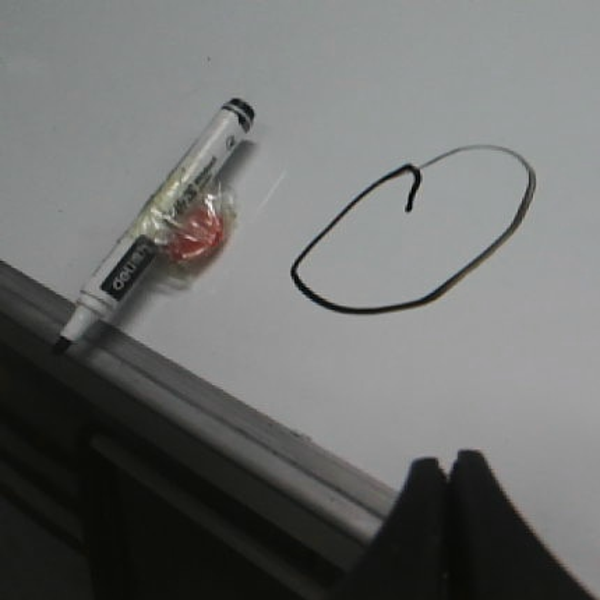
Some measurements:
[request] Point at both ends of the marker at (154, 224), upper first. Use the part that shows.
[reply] (246, 102) and (56, 353)
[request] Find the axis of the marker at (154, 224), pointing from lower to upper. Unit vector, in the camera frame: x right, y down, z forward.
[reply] (0.50, -0.82, 0.30)
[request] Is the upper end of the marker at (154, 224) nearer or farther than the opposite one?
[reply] Farther.
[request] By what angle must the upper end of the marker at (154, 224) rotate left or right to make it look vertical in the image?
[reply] Turn it left by 37°.
